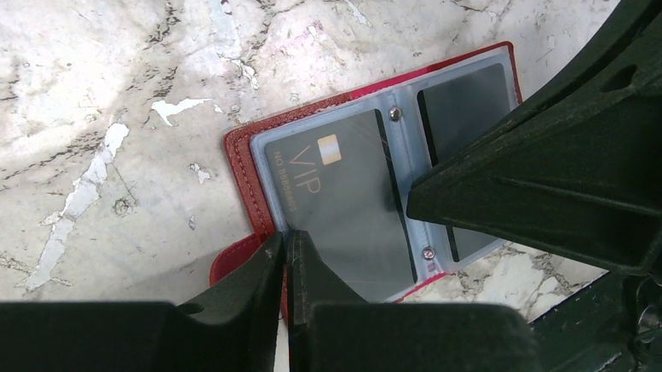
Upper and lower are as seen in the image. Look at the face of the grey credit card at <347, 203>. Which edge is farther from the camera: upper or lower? lower
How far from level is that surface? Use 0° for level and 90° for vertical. 2°
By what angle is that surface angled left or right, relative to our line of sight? 28° right
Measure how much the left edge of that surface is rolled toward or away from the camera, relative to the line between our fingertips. 21° toward
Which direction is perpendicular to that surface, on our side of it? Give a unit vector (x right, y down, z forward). (0.43, 0.08, -0.90)
